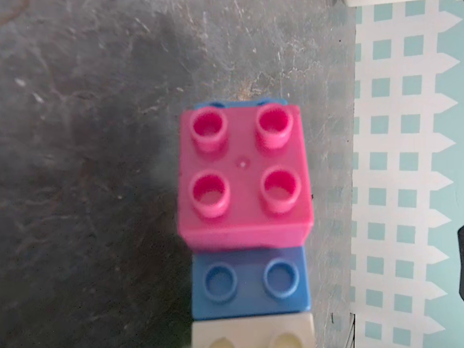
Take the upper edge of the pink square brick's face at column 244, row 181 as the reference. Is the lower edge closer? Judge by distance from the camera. yes
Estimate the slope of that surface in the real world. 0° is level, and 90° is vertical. 67°
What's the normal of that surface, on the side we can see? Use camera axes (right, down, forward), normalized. [-0.03, -0.44, -0.90]
